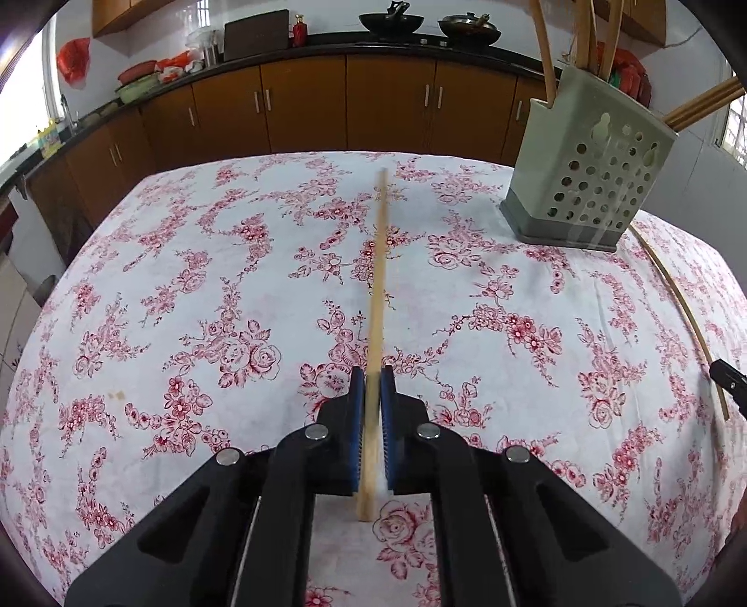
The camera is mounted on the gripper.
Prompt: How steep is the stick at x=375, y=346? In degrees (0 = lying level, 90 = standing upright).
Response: 1 degree

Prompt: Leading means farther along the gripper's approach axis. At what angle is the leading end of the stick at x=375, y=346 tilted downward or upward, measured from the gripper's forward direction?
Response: up by 36 degrees

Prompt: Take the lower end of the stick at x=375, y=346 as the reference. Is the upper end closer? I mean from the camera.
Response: nope

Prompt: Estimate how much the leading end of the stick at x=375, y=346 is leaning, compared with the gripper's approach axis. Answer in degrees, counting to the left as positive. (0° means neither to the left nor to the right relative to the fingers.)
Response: -4

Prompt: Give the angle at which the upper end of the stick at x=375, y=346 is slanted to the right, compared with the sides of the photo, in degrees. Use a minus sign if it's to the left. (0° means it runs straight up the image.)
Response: 3

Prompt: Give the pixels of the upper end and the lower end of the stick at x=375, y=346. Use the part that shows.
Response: x=384, y=169 and x=365, y=521

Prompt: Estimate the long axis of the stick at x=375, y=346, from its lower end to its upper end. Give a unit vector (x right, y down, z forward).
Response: x=0.05, y=-0.77, z=0.63

